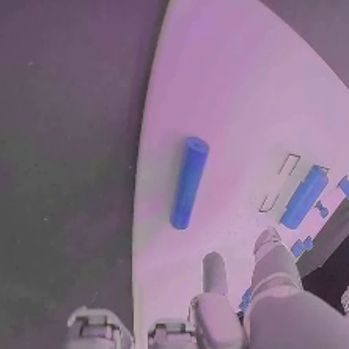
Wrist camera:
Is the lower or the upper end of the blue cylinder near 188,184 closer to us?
The upper end.
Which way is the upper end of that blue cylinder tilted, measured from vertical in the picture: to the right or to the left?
To the right.
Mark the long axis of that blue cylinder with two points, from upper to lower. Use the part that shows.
199,139 and 178,229
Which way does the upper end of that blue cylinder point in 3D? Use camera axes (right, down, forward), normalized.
[0.18, -0.83, -0.53]
